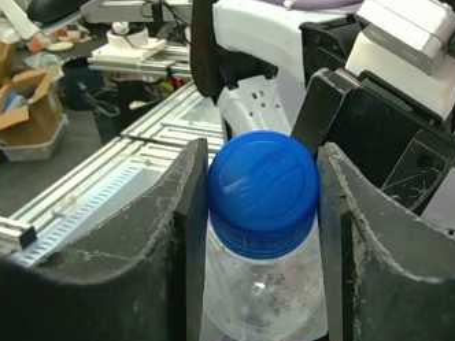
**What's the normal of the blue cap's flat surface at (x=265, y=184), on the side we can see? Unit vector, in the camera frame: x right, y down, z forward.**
[-0.02, -0.28, -0.96]

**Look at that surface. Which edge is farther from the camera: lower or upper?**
upper

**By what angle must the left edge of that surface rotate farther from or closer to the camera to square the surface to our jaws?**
turn it 3 deg farther from the camera

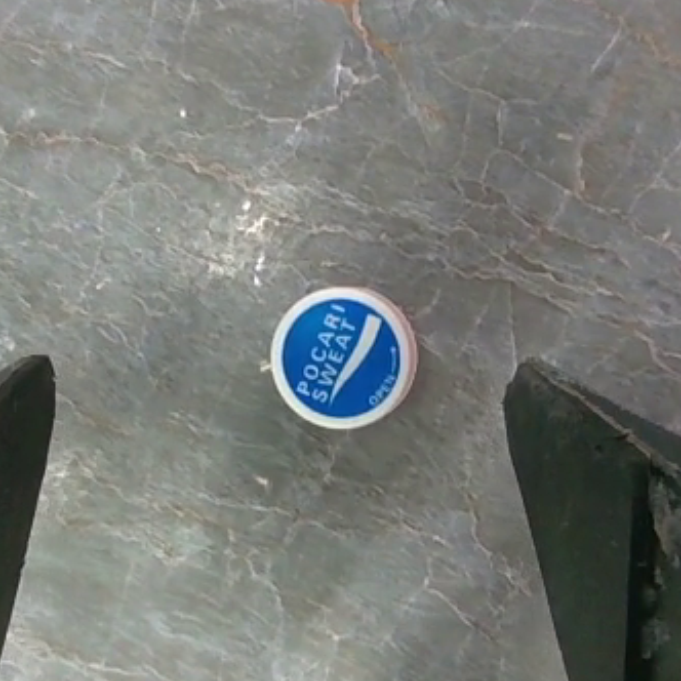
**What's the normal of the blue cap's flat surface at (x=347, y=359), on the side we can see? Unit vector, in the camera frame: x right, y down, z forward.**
[-0.11, 0.02, -0.99]

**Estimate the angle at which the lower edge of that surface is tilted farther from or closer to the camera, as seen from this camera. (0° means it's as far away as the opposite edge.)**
2 deg farther

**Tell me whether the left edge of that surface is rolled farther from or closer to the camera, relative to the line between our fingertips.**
farther

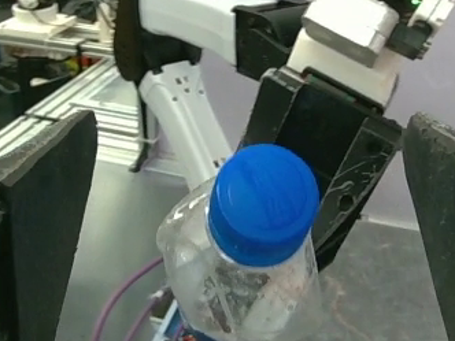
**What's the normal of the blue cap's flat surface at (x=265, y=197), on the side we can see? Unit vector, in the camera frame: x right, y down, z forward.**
[-0.08, -0.37, -0.92]

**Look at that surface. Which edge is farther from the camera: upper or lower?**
upper

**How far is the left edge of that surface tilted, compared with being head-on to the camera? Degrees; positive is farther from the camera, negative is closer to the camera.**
1

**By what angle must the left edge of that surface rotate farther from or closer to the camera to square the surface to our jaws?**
turn it 2 deg closer to the camera

